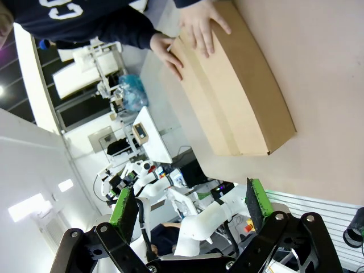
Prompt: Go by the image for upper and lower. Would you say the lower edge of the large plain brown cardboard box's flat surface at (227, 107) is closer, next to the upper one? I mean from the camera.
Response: no

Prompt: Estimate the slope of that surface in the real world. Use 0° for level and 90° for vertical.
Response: 0°

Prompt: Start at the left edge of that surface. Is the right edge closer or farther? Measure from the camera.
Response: closer

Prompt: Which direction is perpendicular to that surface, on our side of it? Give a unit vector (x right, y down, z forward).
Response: [-0.85, 0.42, -0.32]

